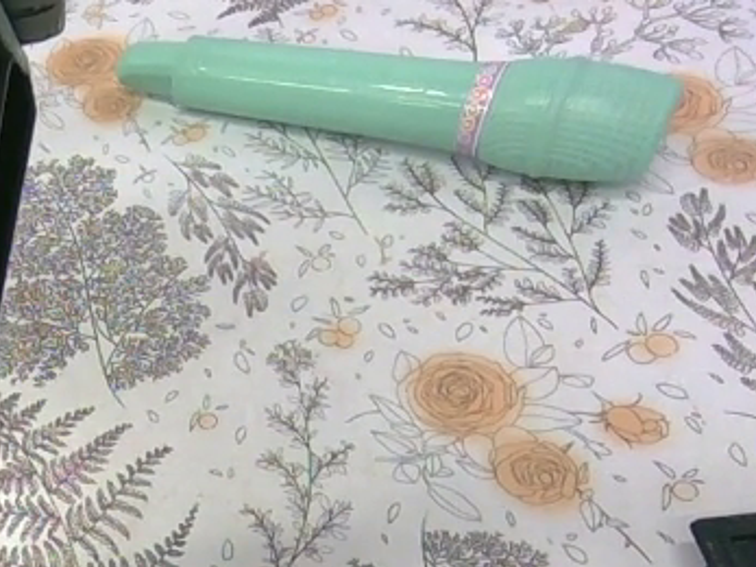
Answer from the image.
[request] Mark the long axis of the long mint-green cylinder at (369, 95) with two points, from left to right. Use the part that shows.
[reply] (119, 61) and (664, 135)
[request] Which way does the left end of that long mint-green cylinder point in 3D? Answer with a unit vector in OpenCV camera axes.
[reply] x=-0.93, y=-0.29, z=0.24
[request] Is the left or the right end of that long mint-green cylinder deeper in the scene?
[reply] Left
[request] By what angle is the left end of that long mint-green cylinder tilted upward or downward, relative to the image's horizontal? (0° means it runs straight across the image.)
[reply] 8 deg up
